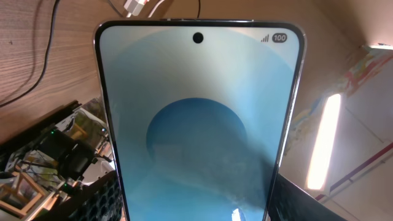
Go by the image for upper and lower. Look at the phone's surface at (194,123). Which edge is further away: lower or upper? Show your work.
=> Normal (right, down, forward): (-0.01, 0.39, -0.92)
Result: the lower edge
